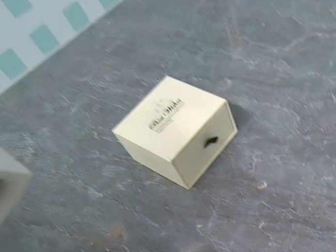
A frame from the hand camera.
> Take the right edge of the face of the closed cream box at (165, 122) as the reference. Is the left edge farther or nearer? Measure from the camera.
Farther.
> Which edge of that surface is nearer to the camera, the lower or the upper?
The lower edge.
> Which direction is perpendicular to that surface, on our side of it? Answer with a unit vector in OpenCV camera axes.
x=-0.40, y=-0.72, z=-0.58
